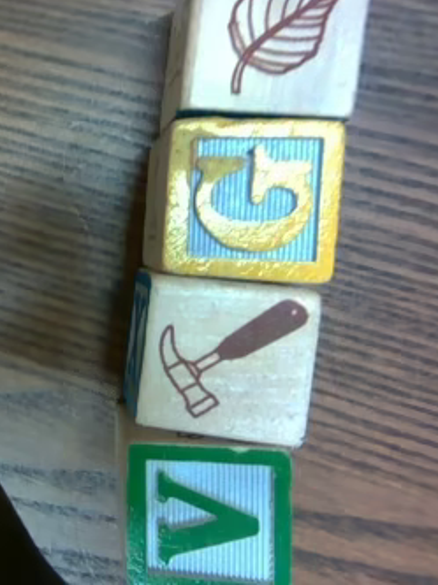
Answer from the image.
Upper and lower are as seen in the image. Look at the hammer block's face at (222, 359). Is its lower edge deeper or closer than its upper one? deeper
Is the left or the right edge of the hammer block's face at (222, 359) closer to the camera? left
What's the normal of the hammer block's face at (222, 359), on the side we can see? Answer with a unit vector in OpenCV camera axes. [0.23, 0.08, -0.97]
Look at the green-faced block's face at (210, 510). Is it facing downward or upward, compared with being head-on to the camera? down
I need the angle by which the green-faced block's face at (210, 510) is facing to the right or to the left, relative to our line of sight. 12 degrees right
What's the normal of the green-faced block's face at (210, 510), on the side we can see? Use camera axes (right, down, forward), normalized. [0.23, 0.07, -0.97]
